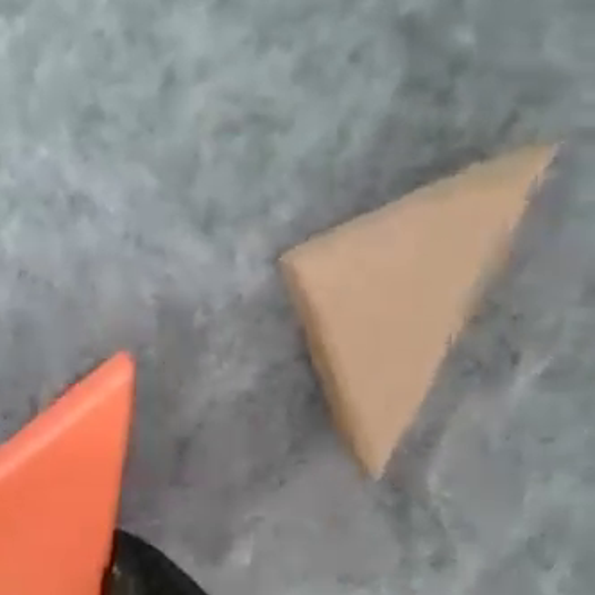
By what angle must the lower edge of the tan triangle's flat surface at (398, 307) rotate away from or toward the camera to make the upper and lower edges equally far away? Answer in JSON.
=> {"turn": "toward", "degrees": 13}
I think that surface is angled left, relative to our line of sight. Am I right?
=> no
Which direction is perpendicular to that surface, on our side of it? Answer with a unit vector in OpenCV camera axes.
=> (0.32, 0.19, -0.93)
